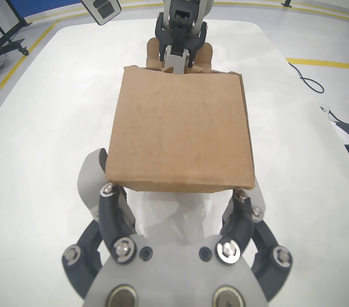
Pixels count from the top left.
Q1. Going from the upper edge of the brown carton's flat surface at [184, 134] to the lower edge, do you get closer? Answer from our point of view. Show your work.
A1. Normal (right, down, forward): [0.01, -0.25, -0.97]
Result: Yes

